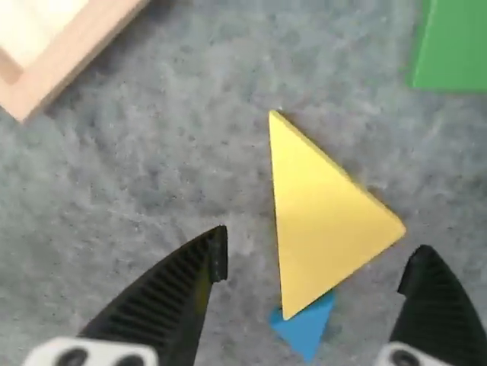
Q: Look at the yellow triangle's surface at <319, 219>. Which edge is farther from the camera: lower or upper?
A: The lower edge.
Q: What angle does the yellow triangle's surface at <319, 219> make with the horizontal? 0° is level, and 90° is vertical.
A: 3 deg.
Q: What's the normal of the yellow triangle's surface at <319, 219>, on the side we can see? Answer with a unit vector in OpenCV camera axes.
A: (-0.11, 0.44, -0.89)
